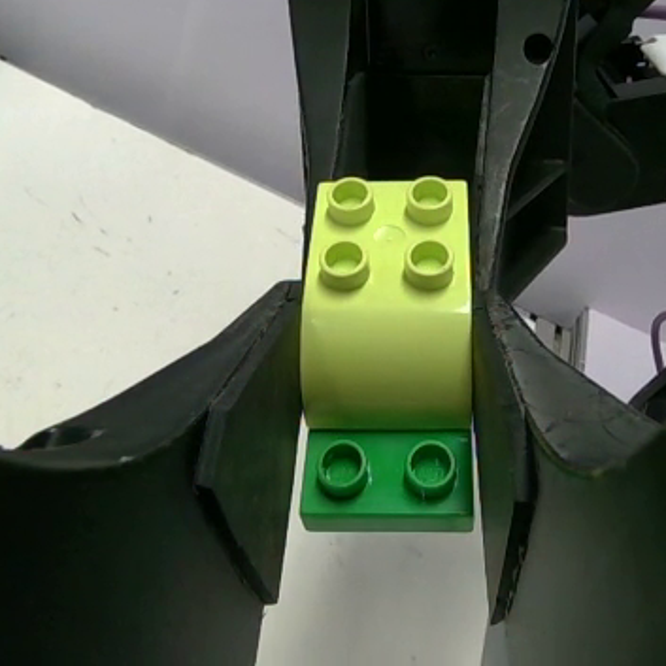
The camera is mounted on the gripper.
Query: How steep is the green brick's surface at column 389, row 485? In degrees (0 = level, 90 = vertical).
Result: 30°
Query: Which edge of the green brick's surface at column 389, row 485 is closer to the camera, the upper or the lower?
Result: the lower edge
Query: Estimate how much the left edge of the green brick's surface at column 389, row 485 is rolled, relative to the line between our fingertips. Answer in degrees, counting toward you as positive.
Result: -2
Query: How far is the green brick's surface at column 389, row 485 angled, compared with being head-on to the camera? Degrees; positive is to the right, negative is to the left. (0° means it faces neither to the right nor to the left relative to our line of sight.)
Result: -4
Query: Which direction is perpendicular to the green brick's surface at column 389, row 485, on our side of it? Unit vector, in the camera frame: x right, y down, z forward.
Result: [-0.13, -0.52, -0.85]
